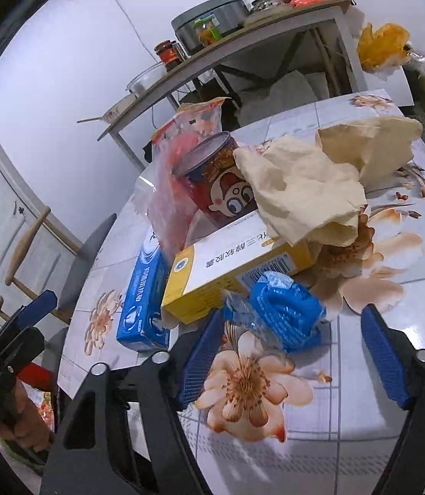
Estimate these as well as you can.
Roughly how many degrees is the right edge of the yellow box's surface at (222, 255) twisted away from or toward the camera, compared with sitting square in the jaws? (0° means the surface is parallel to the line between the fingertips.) 24° toward
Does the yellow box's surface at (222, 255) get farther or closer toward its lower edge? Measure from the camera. closer
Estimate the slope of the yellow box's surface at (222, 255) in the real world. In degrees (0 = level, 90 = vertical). 10°
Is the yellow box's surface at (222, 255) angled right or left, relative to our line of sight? left
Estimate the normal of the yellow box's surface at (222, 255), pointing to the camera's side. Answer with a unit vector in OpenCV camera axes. (-0.57, -0.70, -0.43)
